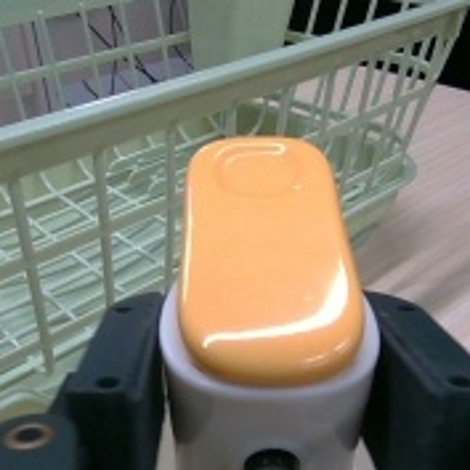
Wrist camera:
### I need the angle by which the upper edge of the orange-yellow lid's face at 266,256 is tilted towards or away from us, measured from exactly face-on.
46° away from us

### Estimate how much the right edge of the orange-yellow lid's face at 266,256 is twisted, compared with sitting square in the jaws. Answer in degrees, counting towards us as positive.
1

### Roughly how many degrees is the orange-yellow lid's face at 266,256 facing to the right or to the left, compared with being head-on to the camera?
4° to the right

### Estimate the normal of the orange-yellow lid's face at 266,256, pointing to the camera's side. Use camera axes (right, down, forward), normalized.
x=0.01, y=-0.75, z=-0.66

